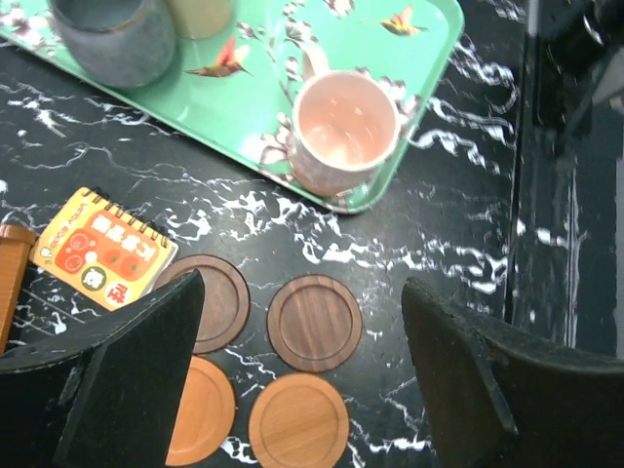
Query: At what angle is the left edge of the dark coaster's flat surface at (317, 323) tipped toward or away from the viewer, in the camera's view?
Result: toward by 9°
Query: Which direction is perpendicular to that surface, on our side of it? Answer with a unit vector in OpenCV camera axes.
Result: (0.14, -0.22, -0.97)
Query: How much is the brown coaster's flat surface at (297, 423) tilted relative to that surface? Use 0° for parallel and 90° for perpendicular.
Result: 1°
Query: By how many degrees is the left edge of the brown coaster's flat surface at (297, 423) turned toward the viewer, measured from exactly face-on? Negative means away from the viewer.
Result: 7
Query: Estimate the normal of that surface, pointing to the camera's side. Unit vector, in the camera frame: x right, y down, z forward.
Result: (0.15, -0.20, -0.97)
